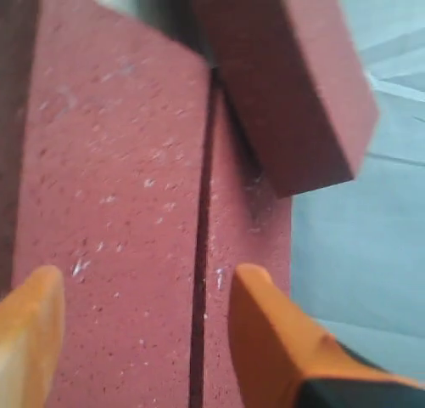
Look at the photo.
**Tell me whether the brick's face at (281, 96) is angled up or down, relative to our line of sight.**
down

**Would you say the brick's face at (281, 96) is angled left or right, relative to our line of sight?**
left

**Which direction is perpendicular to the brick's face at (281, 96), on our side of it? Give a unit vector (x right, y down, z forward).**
(-0.38, 0.46, -0.80)

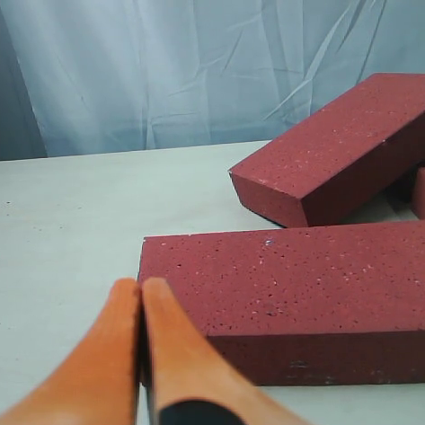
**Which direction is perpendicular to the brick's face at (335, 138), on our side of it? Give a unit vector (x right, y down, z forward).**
(-0.34, -0.77, -0.55)

